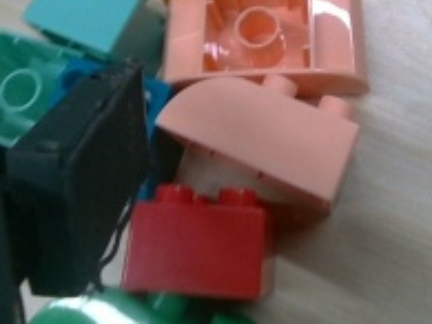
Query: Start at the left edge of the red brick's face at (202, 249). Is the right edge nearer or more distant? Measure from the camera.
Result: nearer
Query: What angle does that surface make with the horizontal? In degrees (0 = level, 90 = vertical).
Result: 2°
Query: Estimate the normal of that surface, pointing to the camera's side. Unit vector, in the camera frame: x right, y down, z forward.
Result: x=-0.24, y=-0.17, z=-0.96
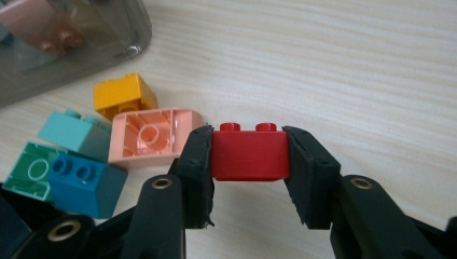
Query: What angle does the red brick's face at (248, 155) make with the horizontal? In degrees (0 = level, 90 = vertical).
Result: 8°
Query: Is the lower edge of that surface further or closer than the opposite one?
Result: closer
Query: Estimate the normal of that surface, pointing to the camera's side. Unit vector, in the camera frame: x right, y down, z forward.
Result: x=0.02, y=-0.27, z=-0.96
